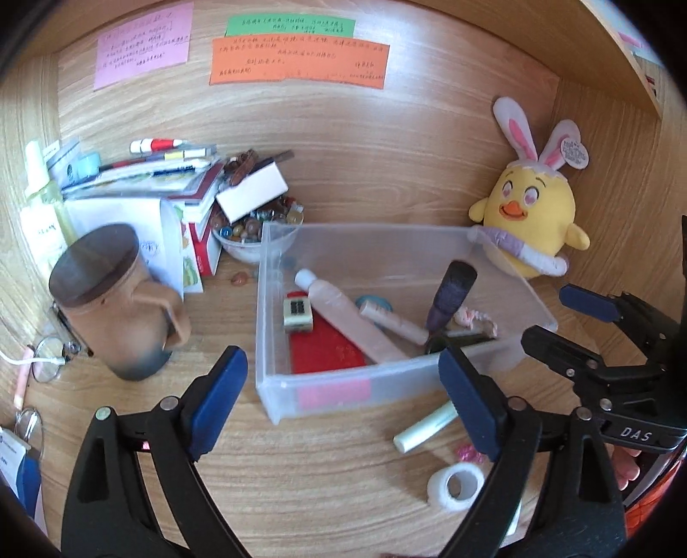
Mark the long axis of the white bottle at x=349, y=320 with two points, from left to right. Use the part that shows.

x=298, y=271 and x=400, y=367

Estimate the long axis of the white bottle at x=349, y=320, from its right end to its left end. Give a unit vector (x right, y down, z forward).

x=-0.62, y=-0.52, z=0.59

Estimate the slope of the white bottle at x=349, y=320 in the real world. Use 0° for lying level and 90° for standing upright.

5°

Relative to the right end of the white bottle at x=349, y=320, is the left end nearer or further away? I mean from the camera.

Further away

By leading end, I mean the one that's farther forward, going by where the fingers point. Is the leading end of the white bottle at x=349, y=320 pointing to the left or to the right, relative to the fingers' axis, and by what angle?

40° left

